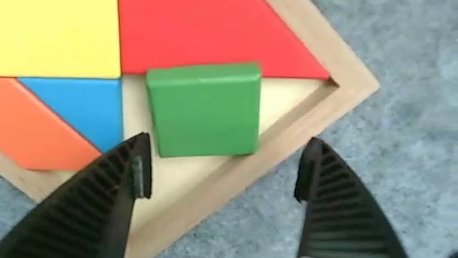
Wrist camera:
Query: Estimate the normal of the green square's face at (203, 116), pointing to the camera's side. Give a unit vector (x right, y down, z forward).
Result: [0.09, 0.67, -0.74]
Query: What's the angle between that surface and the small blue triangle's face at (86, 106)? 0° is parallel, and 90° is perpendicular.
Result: 11 deg
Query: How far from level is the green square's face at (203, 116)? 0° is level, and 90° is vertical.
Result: 13 deg
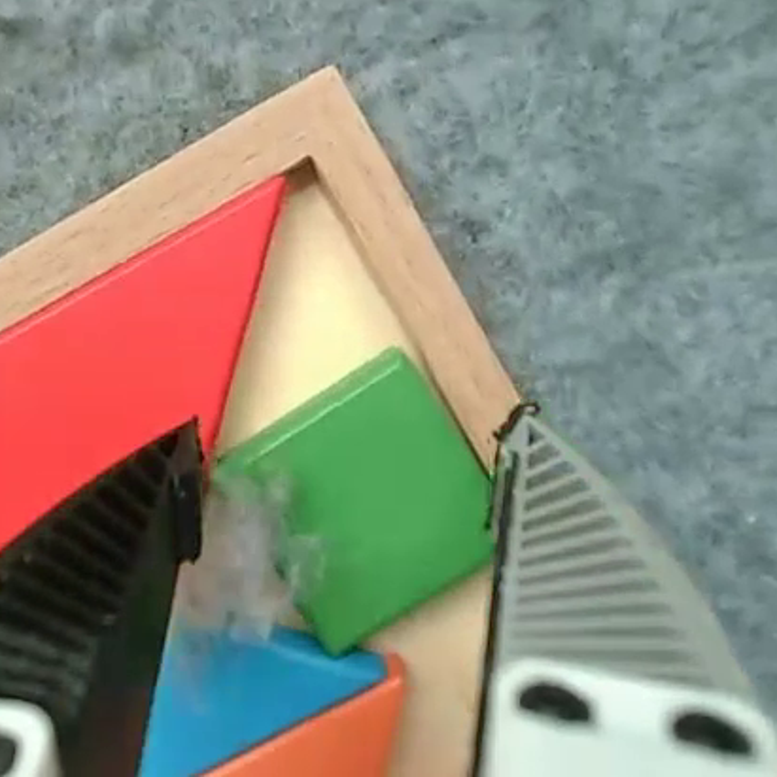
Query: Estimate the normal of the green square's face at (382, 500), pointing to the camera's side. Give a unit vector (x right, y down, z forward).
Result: [0.15, 0.18, -0.97]
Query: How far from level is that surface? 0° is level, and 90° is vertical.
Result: 1 deg
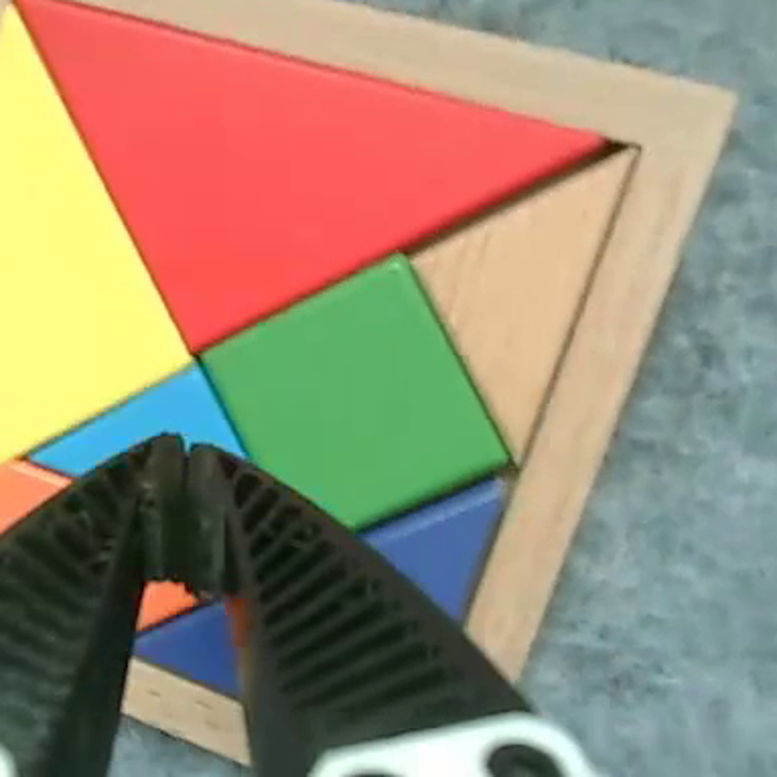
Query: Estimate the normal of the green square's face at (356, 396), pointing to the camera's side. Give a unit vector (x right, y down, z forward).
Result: [-0.10, 0.15, -0.98]
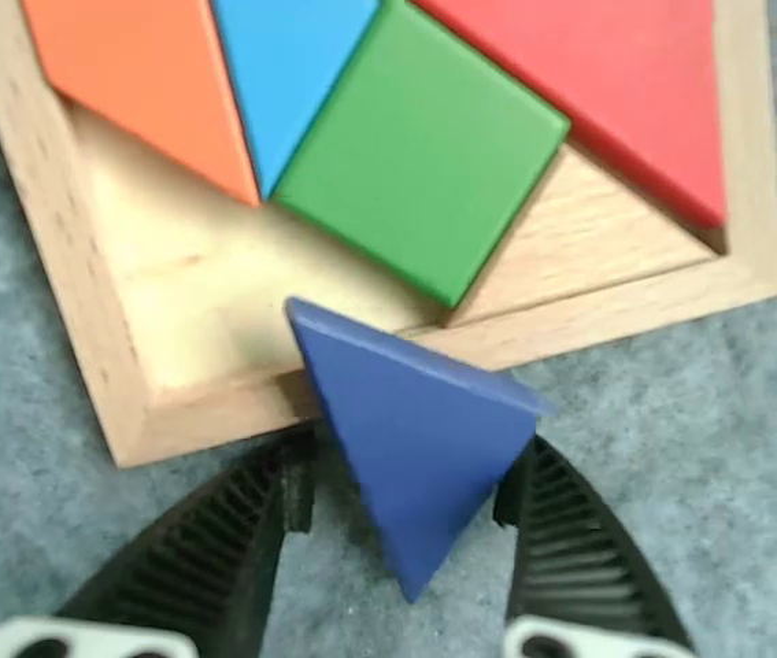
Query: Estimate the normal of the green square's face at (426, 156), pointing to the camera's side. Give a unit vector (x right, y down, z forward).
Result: [0.17, 0.23, -0.96]
